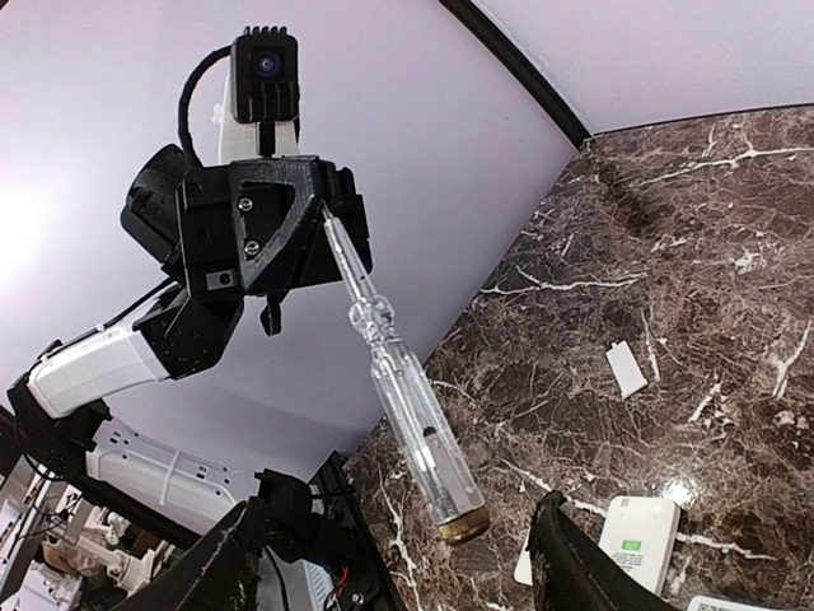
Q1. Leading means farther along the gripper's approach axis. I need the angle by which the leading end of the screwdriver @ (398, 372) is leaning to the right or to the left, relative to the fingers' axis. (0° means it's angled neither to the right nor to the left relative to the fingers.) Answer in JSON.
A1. {"direction": "left", "degrees": 24}

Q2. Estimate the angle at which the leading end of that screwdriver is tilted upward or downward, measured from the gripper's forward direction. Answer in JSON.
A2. {"direction": "up", "degrees": 30}

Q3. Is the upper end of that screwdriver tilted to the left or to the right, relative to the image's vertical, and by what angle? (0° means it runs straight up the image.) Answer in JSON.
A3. {"direction": "left", "degrees": 24}

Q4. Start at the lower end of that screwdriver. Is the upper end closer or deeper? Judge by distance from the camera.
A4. Deeper.

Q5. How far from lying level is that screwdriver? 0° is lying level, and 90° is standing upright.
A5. 32 degrees.

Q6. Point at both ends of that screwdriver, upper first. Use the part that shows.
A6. (325, 206) and (473, 538)

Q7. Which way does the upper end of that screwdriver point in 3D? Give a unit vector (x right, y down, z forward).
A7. [-0.38, -0.76, 0.52]

